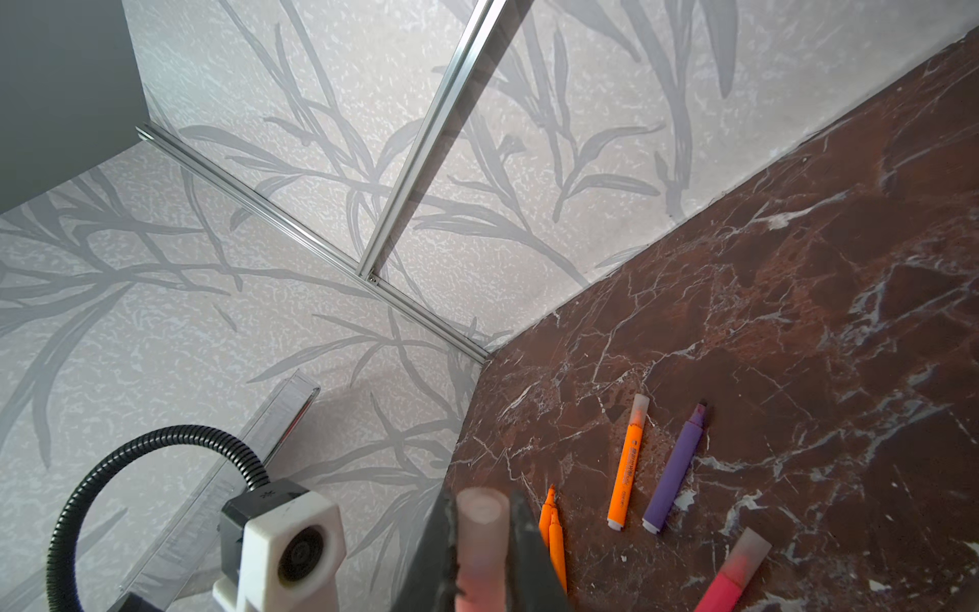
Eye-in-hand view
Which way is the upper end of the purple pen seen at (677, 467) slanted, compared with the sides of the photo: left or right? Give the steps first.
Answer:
Ends: upper (703, 405); lower (649, 531)
Result: right
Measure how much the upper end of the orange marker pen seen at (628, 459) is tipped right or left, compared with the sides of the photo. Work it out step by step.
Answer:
Ends: upper (642, 395); lower (613, 529)
Result: right by 12°
